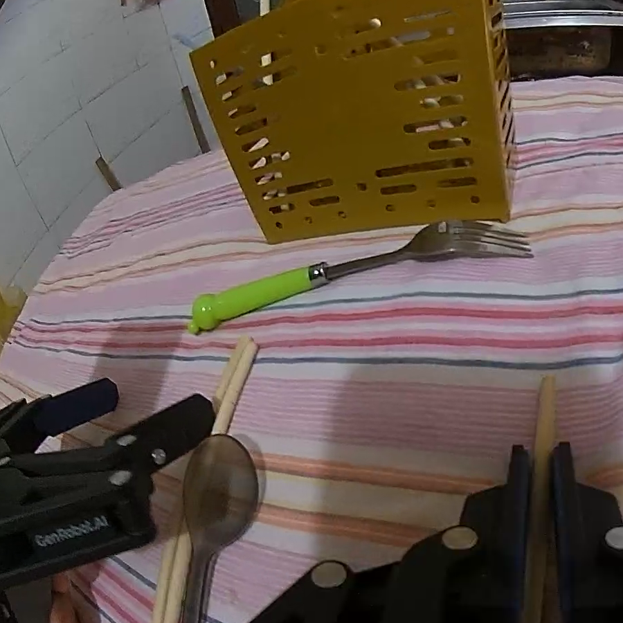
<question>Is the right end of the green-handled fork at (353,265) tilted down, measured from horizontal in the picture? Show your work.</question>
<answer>Ends: right (526,225); left (186,320)
Result: no</answer>
